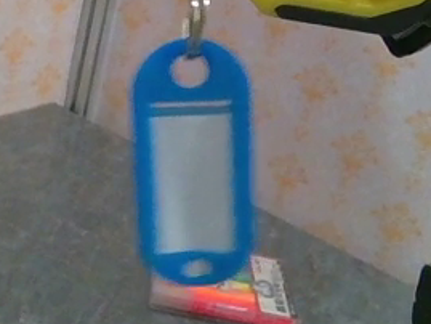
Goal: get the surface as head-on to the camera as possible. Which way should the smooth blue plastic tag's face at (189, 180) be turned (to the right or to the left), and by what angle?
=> Turn it 2 degrees to the left
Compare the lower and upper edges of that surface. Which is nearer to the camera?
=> The upper edge
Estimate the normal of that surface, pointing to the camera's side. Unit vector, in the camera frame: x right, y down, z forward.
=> [0.07, 0.20, -0.98]
